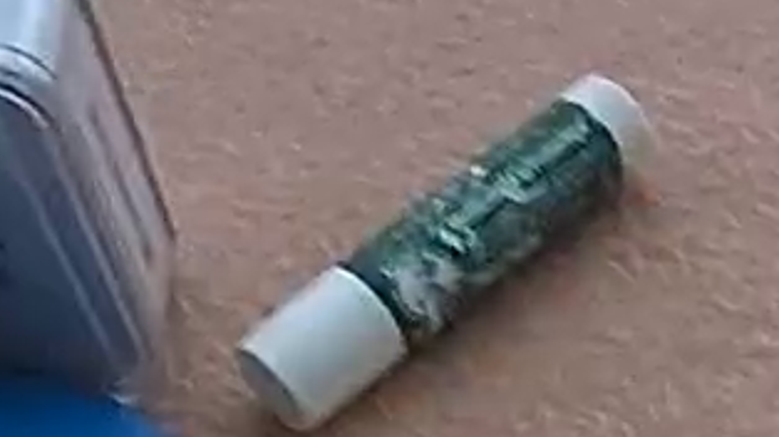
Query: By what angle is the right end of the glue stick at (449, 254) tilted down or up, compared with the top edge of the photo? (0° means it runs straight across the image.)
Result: Up by 38°
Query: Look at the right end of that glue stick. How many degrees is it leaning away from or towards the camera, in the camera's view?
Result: Away by 23°
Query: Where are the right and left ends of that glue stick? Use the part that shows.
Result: (639, 105) and (260, 406)
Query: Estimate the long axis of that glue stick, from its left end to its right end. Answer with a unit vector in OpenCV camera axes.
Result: (0.73, -0.58, 0.37)
